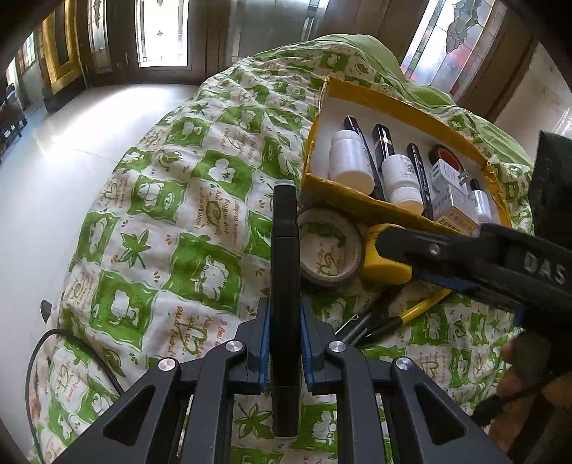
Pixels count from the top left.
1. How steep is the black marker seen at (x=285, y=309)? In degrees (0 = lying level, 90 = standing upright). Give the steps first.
Ends: lower (x=284, y=437); upper (x=286, y=179)
Axis, upper to lower (right, down, forward): (-0.01, 0.94, -0.34)
Up: (0.26, -0.45, -0.86)
Result: 8 degrees
